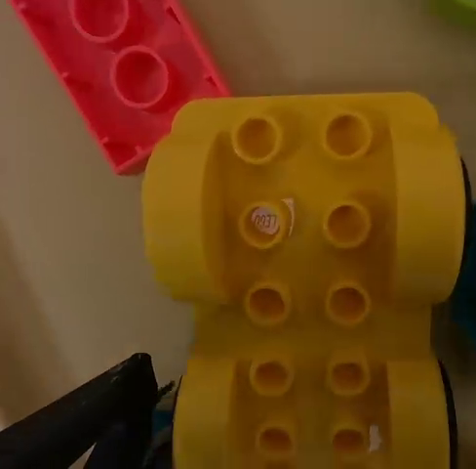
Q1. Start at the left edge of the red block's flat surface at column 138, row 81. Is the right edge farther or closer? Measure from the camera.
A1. closer

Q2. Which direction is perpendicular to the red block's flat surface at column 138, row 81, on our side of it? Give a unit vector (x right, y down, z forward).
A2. (-0.21, 0.18, -0.96)

